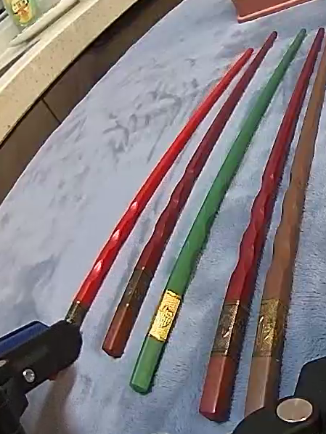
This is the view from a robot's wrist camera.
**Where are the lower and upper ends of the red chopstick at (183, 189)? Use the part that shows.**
(110, 355) and (275, 32)

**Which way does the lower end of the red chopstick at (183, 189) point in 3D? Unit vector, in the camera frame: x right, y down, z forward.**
[-0.40, 0.76, -0.52]

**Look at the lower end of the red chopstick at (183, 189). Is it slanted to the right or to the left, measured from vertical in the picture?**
To the left

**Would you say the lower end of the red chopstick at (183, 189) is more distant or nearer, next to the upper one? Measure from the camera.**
Nearer

